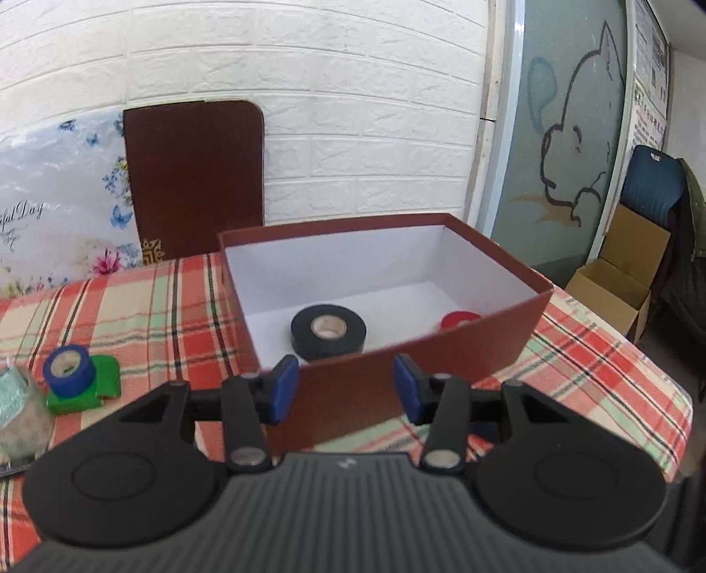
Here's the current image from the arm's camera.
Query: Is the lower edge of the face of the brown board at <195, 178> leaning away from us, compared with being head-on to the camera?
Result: yes
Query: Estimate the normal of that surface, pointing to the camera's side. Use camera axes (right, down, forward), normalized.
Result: x=0.46, y=0.46, z=-0.76
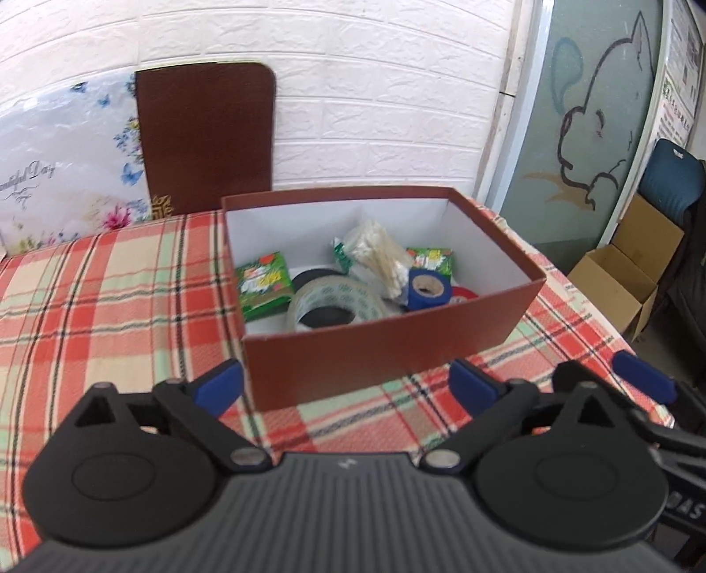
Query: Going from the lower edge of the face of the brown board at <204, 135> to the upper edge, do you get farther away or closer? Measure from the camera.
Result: closer
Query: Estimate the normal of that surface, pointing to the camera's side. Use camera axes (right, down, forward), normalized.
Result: x=0.40, y=0.59, z=-0.70
